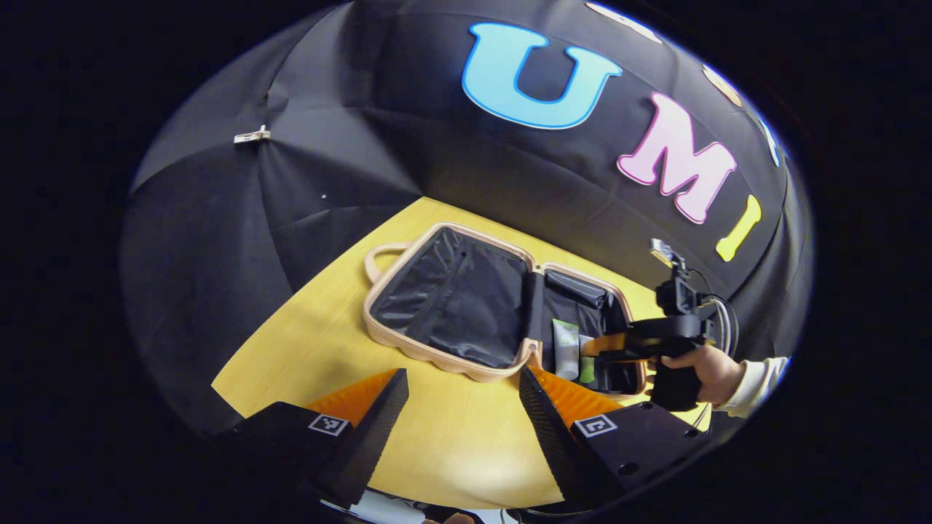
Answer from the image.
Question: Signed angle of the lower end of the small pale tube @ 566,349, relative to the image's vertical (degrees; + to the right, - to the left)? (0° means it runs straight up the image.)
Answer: 3

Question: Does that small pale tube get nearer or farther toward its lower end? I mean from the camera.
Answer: nearer

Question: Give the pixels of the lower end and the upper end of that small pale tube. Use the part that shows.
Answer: 567,380 and 563,318

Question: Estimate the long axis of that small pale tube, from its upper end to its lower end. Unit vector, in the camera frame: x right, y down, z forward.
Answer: [-0.25, 0.47, -0.84]

